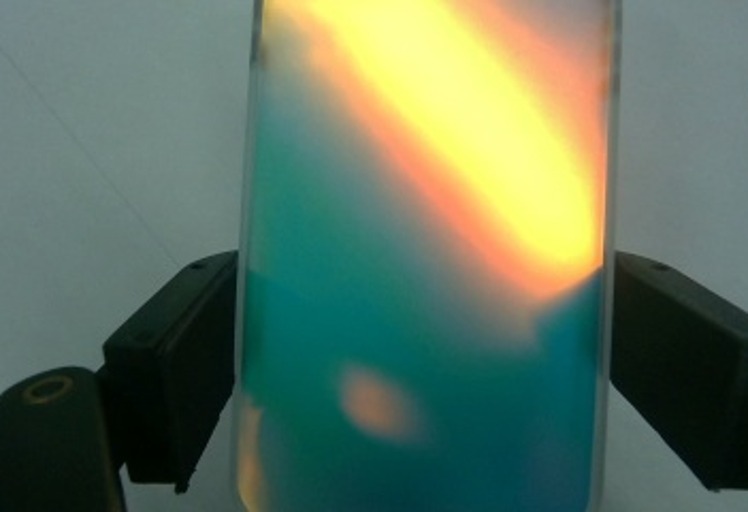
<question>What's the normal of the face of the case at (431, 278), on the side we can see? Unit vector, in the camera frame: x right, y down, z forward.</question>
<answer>x=-0.02, y=0.00, z=-1.00</answer>
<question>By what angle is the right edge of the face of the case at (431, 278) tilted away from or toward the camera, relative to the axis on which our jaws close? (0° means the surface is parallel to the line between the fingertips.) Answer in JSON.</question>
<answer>{"direction": "toward", "degrees": 1}</answer>
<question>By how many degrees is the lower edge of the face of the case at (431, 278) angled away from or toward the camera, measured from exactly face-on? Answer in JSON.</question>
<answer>{"direction": "away", "degrees": 3}</answer>
